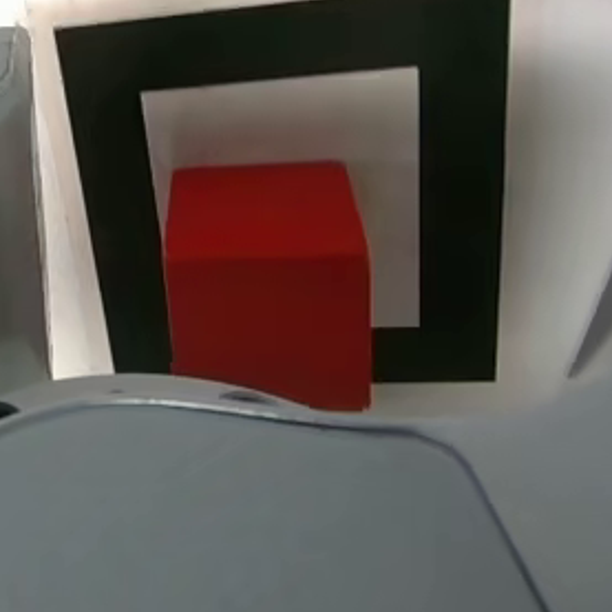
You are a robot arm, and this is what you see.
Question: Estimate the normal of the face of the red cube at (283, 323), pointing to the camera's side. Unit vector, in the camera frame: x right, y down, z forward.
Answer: x=0.11, y=0.52, z=-0.85

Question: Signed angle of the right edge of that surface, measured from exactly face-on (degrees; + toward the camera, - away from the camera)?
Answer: -6

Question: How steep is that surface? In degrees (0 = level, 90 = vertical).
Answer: 5 degrees.

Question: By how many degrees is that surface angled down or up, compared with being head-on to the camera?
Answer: Down by 33 degrees.

